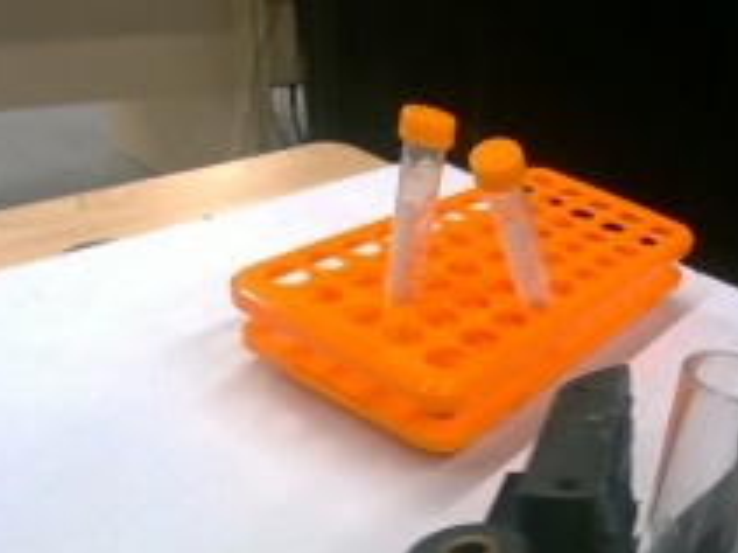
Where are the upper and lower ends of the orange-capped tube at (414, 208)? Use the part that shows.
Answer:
(429, 107) and (400, 304)
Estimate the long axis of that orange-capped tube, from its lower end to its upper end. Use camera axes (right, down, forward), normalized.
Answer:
x=0.13, y=-0.89, z=-0.44
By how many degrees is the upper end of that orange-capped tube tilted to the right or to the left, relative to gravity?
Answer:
7° right
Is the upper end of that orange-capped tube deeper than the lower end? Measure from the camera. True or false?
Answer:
false
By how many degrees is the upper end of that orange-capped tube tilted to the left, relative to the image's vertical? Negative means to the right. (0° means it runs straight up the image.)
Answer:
-9
